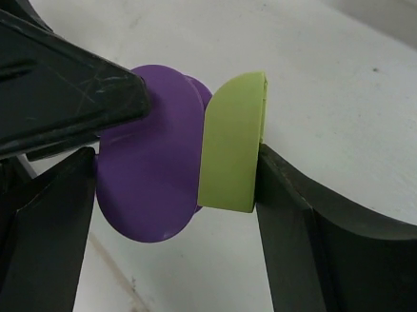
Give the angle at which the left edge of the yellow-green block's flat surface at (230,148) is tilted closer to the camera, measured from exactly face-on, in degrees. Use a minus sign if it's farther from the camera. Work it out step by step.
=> Normal (right, down, forward): [-0.14, 0.06, -0.99]
Result: -5
